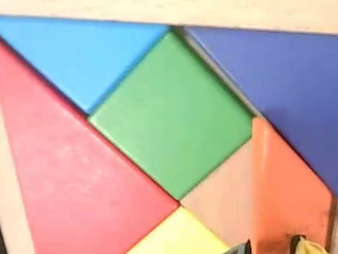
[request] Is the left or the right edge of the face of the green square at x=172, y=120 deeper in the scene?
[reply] left
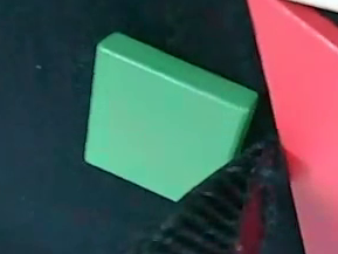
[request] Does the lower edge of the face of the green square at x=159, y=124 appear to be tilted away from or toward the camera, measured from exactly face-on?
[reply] away
